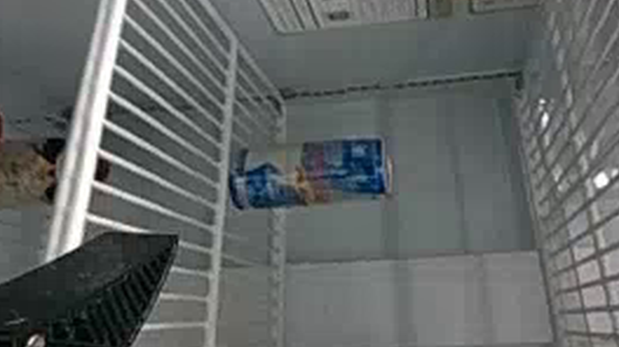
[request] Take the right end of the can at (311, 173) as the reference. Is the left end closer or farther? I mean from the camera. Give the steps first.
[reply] Ends: left (230, 180); right (390, 167)
Axis, right to left (right, down, forward): x=-0.97, y=0.07, z=0.21
Result: farther
